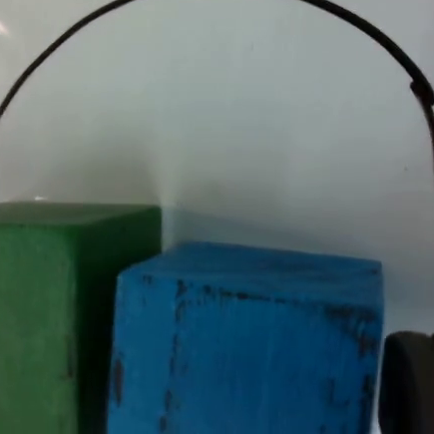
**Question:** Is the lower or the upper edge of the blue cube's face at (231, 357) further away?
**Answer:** The lower edge.

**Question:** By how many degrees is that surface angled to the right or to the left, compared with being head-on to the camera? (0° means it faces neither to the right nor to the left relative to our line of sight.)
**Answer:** To the left by 13°.

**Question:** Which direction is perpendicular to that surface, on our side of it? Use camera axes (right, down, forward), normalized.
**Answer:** (-0.24, 0.12, -0.96)

